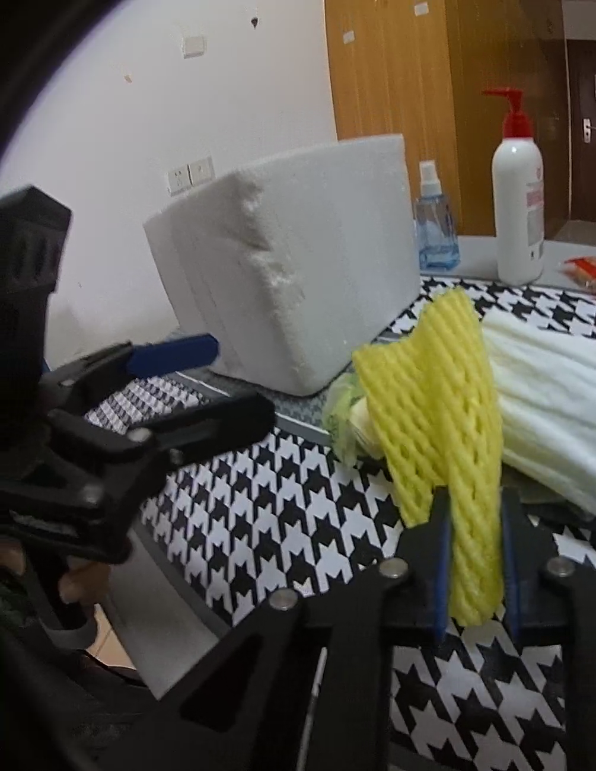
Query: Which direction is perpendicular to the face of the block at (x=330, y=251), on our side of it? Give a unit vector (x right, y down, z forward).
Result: x=0.68, y=0.17, z=-0.72
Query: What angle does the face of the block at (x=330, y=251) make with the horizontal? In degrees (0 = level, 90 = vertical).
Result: 90°.
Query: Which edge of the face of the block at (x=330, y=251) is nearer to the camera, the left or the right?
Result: The left edge.
